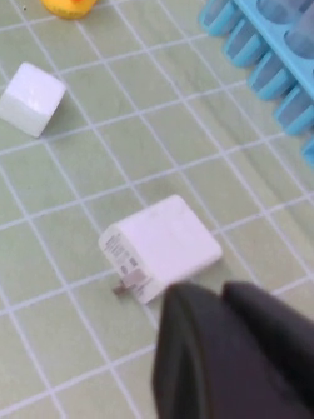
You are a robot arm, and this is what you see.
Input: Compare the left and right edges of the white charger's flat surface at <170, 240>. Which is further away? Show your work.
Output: Normal (right, down, forward): (0.46, -0.46, -0.77)
Result: right
